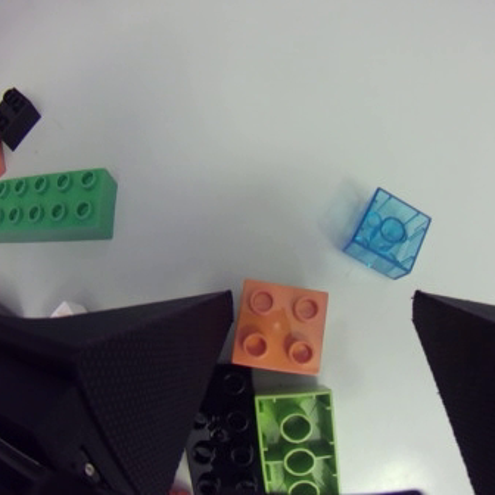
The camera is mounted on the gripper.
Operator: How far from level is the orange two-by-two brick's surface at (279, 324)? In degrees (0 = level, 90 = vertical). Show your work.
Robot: Normal (right, down, forward): [-0.08, -0.29, -0.95]
Up: [-0.02, -0.26, -0.97]
Result: 4°
